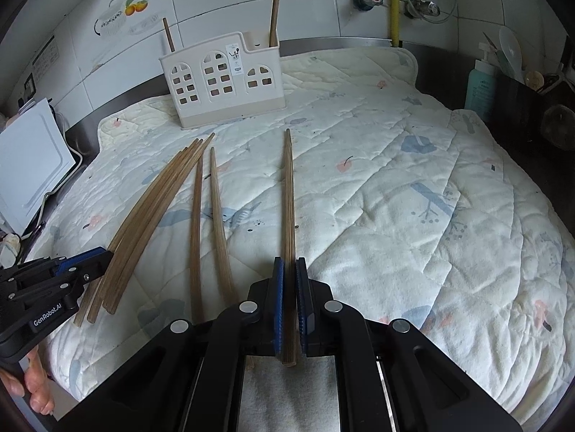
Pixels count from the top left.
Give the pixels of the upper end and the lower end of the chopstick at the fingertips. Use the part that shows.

(287,129) and (290,366)

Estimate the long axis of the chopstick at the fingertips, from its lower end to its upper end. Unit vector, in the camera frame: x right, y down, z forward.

(-0.01, -0.73, 0.68)

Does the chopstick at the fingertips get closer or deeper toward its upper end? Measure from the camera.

Deeper

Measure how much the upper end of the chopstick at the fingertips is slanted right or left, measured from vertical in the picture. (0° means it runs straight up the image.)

Left by 1°

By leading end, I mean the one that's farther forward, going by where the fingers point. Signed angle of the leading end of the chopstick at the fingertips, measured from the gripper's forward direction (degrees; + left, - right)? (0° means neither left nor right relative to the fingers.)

0

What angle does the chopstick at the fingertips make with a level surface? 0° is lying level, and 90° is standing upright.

1°

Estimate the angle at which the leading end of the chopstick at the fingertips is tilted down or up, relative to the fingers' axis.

Up by 31°

